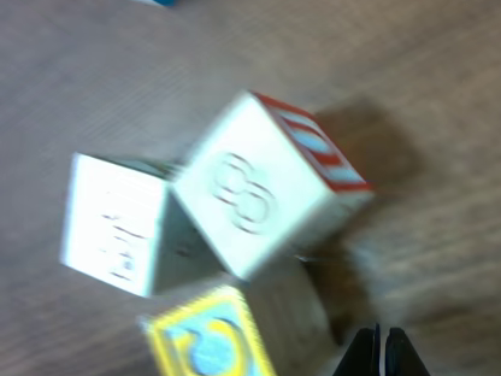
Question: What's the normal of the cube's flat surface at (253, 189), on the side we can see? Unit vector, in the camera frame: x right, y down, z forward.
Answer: (-0.57, 0.01, -0.82)

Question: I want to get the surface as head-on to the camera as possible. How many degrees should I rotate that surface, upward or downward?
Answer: Turn it upward by 1 deg.

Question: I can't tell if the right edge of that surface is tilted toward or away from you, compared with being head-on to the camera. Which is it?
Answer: Toward me.

